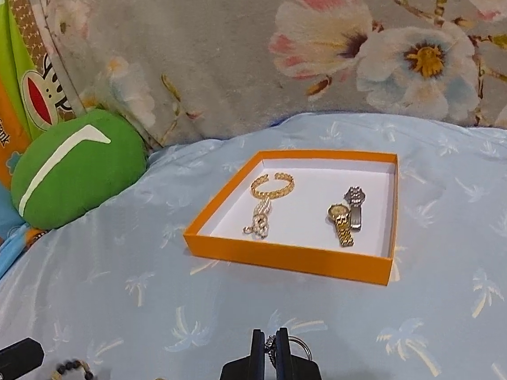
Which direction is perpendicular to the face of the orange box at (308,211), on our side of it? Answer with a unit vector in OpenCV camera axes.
x=-0.24, y=-0.84, z=-0.48
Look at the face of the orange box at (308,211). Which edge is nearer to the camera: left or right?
Right.
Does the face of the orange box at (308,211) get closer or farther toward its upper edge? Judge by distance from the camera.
Farther.
